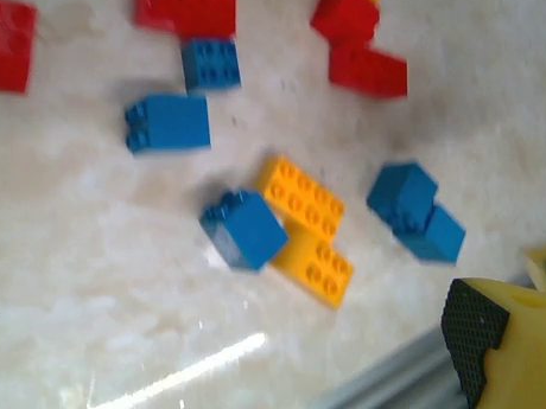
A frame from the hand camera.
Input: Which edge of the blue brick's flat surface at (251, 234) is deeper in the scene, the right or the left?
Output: Right.
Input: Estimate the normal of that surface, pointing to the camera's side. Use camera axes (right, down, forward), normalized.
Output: [0.55, -0.03, -0.84]
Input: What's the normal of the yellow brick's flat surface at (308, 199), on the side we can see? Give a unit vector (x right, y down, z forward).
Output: [0.53, -0.02, -0.85]
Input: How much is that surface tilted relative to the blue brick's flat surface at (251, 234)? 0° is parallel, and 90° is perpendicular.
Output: 2 degrees.
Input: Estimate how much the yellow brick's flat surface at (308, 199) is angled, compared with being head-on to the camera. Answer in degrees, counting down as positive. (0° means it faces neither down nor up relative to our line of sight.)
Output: -2
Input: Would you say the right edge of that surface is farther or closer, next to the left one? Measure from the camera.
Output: Farther.
